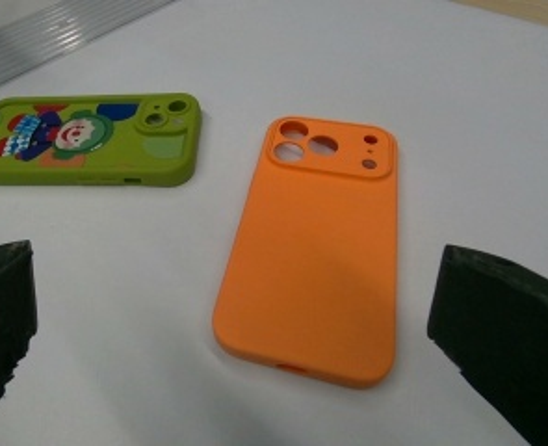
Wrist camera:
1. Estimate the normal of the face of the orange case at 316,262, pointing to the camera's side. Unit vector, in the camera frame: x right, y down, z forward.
(0.05, -0.60, -0.80)
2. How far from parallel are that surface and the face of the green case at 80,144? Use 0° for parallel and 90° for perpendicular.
1 degree
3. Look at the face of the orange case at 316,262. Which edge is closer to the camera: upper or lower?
lower
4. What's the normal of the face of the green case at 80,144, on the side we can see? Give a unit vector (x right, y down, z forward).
(0.06, -0.61, -0.79)
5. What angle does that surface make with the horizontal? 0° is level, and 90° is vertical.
0 degrees
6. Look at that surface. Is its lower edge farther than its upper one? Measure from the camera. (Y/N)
N
